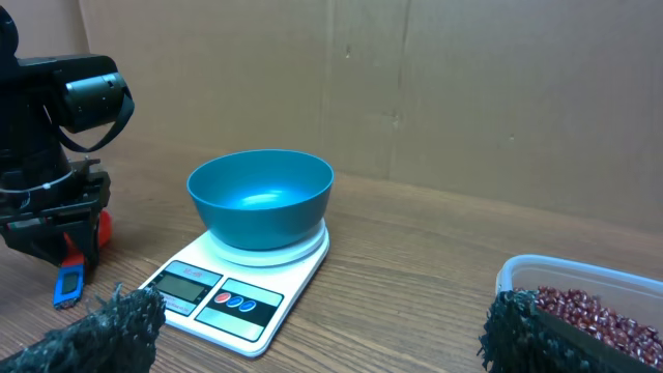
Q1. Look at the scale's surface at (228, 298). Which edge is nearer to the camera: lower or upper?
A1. The lower edge

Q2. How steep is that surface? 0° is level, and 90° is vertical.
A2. 6 deg

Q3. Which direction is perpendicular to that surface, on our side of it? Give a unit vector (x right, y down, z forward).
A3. x=-0.01, y=-0.86, z=-0.52

